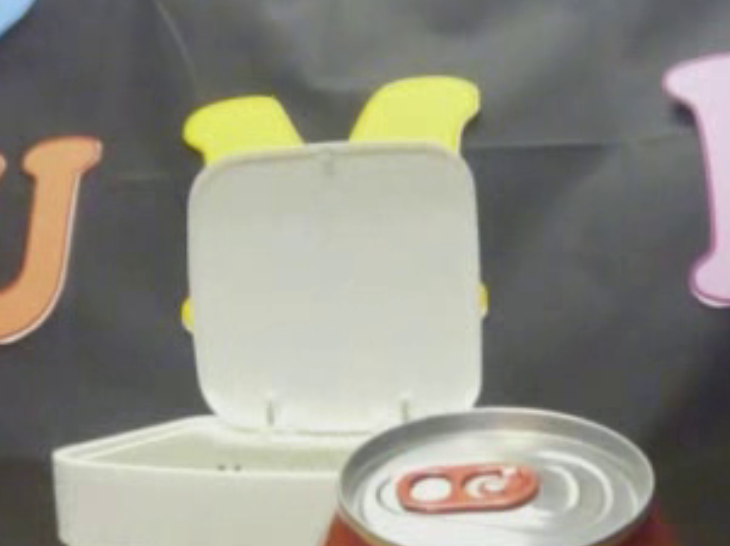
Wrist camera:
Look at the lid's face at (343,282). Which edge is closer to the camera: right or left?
The right edge
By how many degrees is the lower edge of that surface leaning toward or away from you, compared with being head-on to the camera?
Away from me by 4°
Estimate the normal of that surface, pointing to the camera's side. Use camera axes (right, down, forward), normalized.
[-0.24, 0.06, -0.97]
